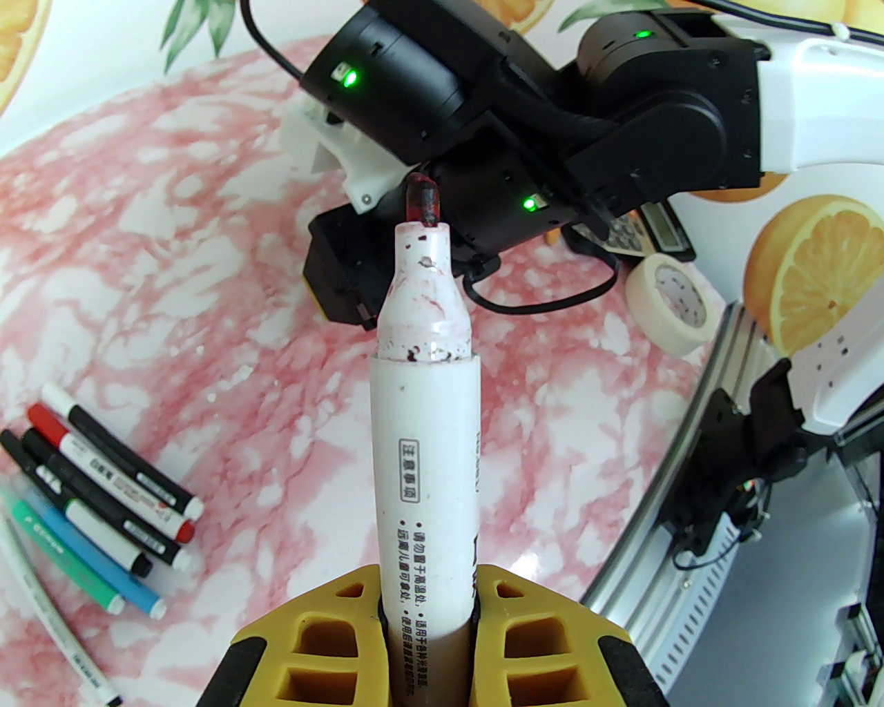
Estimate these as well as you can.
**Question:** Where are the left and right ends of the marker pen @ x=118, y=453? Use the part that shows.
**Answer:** x=44, y=384 and x=200, y=515

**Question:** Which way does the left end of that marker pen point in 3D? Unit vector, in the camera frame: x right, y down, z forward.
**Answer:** (-0.87, -0.49, -0.06)

